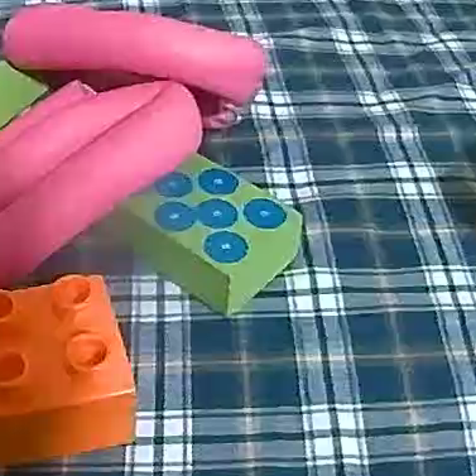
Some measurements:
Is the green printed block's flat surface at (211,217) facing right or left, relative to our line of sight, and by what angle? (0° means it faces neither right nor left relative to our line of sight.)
Right by 5 degrees

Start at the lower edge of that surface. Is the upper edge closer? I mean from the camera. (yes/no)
No

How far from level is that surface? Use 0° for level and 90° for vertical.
1 degree

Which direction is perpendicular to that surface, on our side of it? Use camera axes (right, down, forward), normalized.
(0.09, -0.71, -0.69)

